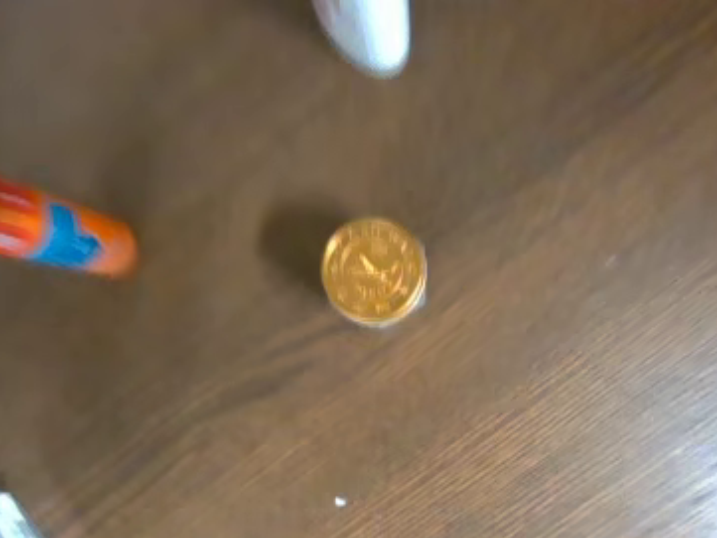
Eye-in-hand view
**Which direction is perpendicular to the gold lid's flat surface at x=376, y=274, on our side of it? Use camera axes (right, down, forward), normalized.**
x=-0.10, y=-0.10, z=-0.99

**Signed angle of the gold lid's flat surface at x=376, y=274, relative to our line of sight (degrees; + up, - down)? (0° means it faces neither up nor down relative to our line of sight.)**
5

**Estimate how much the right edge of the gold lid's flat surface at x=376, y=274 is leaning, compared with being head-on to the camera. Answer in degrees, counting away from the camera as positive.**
-4

